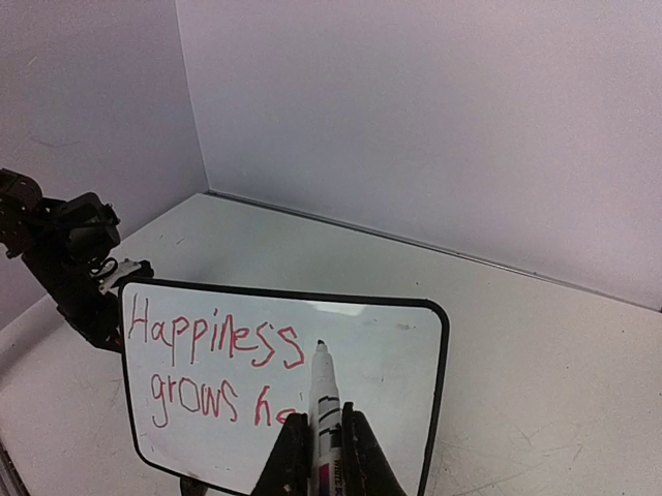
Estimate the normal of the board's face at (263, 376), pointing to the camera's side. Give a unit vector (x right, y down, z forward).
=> [-0.20, 0.01, -0.98]
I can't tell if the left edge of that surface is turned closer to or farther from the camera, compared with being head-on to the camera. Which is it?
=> farther
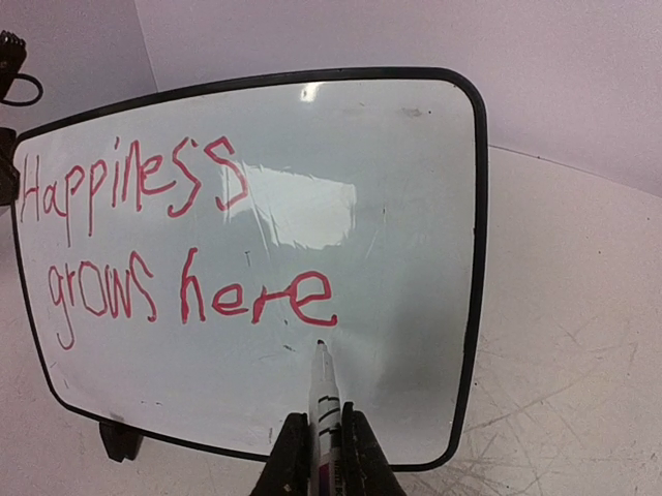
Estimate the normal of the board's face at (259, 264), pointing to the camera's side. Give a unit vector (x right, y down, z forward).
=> [-0.13, 0.18, -0.97]
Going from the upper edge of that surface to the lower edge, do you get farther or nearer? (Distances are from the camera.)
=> farther
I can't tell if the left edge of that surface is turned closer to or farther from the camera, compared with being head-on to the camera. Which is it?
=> farther
